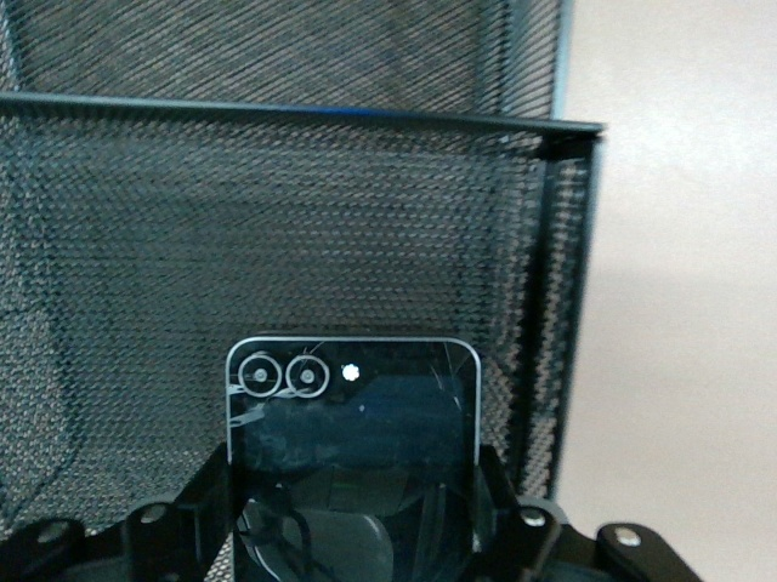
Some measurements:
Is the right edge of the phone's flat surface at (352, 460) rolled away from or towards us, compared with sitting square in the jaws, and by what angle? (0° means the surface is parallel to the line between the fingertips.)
1° away from us
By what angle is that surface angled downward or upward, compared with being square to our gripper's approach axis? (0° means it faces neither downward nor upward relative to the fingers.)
5° upward
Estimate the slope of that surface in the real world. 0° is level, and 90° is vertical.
11°
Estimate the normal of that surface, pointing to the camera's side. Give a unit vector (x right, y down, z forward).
[0.01, 0.03, -1.00]
